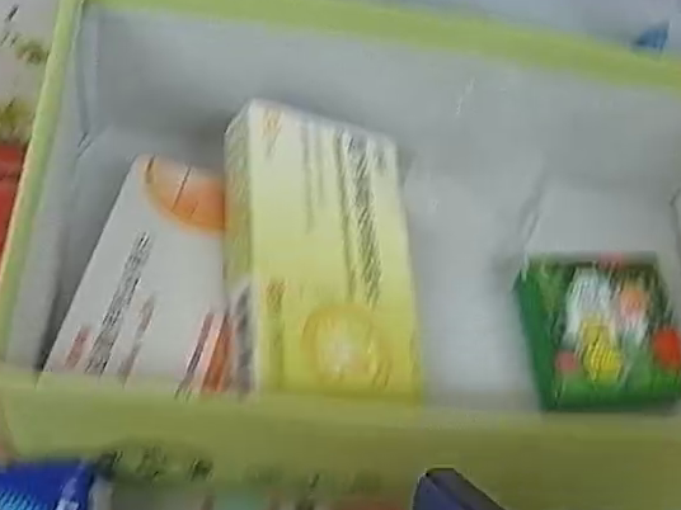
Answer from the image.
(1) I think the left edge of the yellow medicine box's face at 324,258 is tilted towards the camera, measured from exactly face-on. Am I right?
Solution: Yep
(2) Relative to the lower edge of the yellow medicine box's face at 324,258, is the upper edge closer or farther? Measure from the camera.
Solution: Farther
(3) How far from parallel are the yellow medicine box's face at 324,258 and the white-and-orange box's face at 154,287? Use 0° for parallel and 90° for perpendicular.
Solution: 17 degrees
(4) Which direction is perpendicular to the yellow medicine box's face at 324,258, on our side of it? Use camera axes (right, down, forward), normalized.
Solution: (0.48, -0.45, -0.75)
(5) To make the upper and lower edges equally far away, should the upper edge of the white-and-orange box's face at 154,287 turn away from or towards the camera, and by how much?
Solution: Turn it towards the camera by 32 degrees
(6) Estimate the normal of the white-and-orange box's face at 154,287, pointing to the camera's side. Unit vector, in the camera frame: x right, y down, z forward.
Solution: (0.21, -0.56, -0.80)
